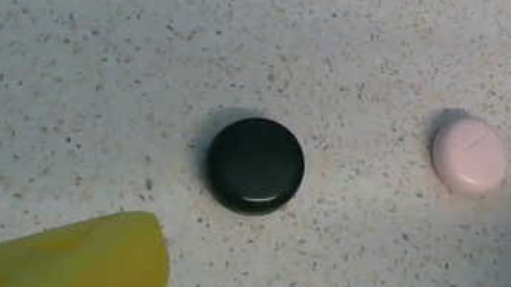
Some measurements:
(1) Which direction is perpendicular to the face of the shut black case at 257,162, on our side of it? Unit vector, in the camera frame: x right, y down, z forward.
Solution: [0.23, -0.32, -0.92]
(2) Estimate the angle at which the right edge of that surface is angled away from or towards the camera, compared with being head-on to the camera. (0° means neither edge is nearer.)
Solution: Away by 14°.
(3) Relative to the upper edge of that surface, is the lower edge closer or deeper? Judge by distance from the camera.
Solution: Closer.
